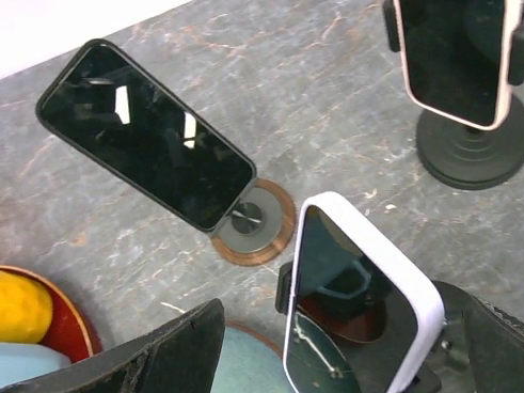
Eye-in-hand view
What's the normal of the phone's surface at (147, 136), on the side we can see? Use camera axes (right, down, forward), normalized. x=0.30, y=0.22, z=-0.93
